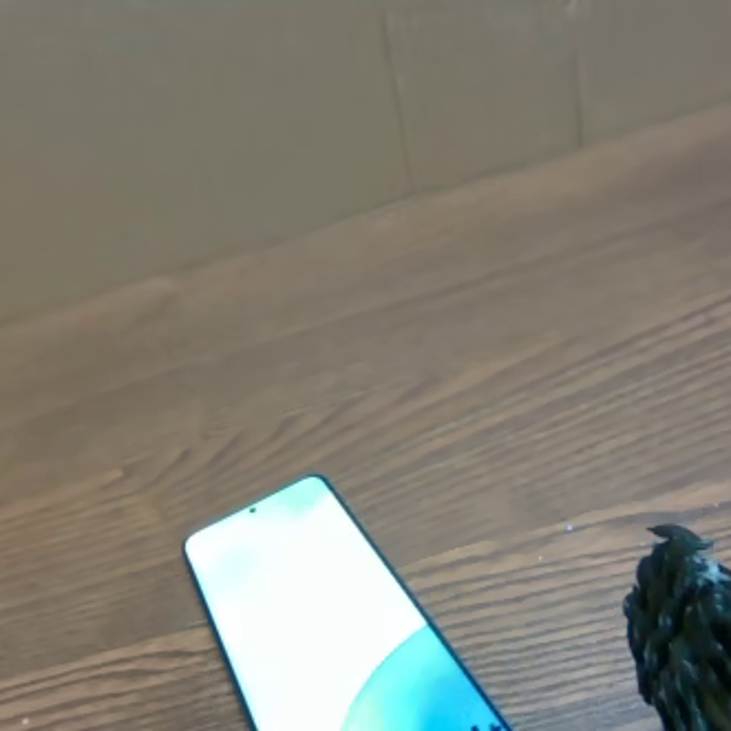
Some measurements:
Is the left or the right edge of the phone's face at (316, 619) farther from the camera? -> The left edge
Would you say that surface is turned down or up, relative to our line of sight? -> Up
